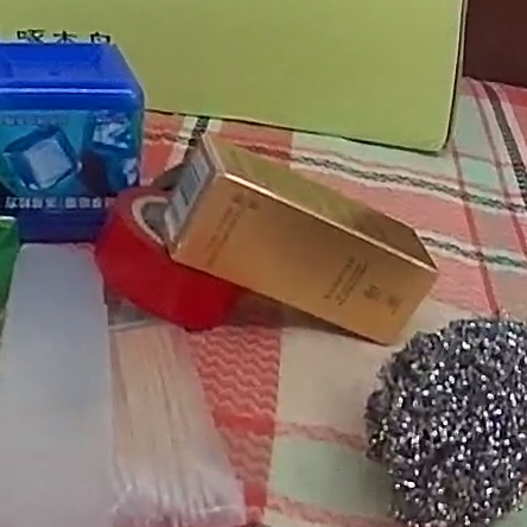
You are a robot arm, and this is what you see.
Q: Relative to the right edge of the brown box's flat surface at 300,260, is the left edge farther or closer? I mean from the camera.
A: closer
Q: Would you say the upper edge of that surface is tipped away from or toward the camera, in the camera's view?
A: toward
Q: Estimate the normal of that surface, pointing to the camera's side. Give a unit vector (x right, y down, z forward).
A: (0.23, 0.53, -0.82)
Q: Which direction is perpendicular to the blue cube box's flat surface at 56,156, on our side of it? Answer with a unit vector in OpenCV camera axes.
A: (0.25, 0.48, -0.84)
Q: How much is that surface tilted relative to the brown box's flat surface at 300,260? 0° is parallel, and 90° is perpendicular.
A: 3 degrees
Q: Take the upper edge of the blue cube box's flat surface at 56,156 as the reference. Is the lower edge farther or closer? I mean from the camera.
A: farther
